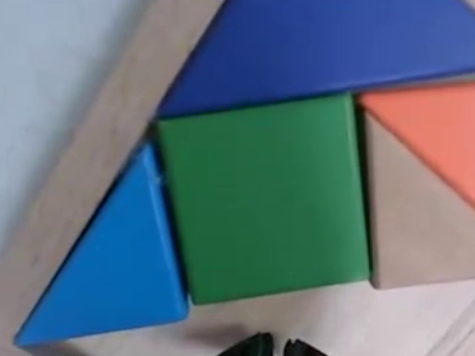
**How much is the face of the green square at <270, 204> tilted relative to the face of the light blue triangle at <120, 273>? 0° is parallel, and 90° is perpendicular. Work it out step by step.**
Normal (right, down, forward): (-0.06, 0.10, -0.99)
Other normal: (-0.08, 0.08, -0.99)
Result: 1 deg

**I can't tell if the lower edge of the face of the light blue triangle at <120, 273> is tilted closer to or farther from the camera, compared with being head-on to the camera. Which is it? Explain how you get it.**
Normal (right, down, forward): (-0.08, 0.08, -0.99)
Result: farther from the camera

